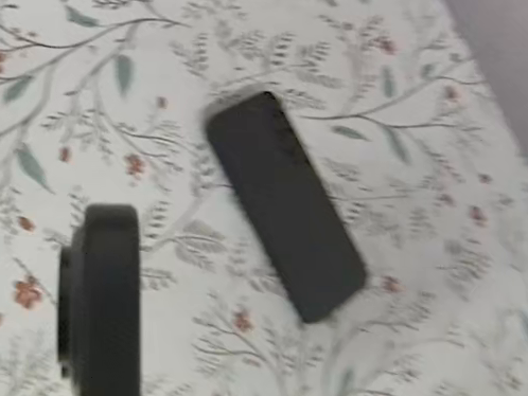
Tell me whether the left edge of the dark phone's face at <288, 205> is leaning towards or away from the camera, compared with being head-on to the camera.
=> Towards.
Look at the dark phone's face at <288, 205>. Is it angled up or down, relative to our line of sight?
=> Up.
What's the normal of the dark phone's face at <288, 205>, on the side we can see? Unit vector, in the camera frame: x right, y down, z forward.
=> x=0.61, y=-0.30, z=-0.74
